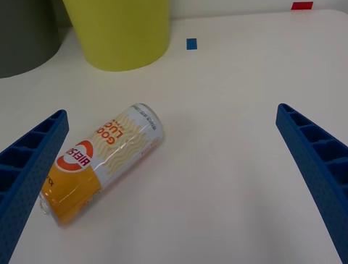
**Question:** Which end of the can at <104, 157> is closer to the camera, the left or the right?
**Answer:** Left

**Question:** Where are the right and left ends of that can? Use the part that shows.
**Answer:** <155, 113> and <43, 209>

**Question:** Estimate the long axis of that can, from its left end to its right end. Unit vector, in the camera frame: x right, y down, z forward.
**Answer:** [0.66, -0.61, 0.44]

